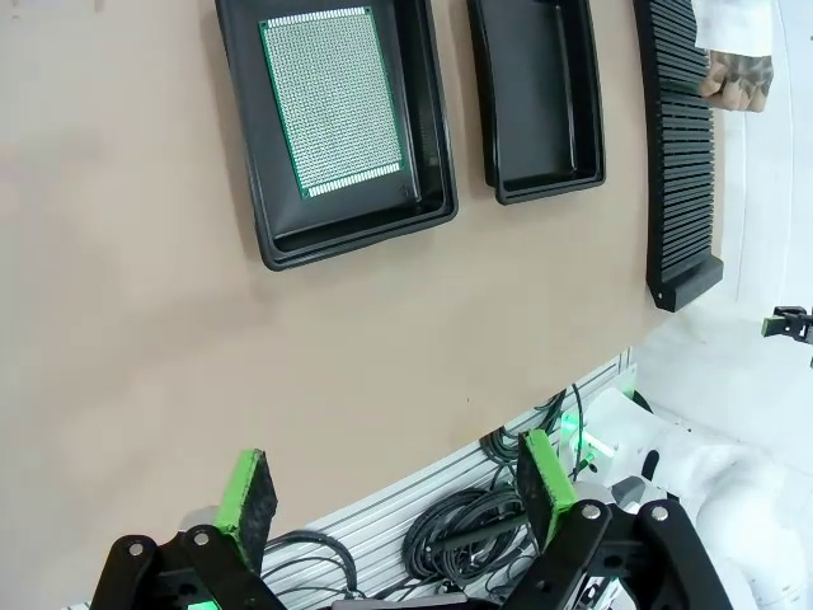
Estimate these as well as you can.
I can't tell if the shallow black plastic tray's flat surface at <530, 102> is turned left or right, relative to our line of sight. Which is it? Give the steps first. Normal (right, down, forward): (0.51, 0.25, -0.82)
Result: right
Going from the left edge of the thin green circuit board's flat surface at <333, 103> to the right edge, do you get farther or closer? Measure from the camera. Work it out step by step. Normal (right, down, forward): (0.53, 0.25, -0.81)
Result: farther
